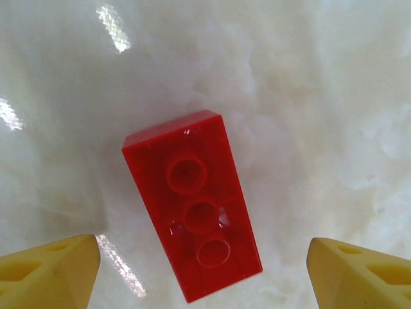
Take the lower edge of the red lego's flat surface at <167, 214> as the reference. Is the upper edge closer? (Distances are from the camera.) Yes.
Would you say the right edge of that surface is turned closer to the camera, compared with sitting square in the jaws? No.
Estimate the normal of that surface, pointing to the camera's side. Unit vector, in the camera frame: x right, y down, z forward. [0.23, 0.27, -0.94]
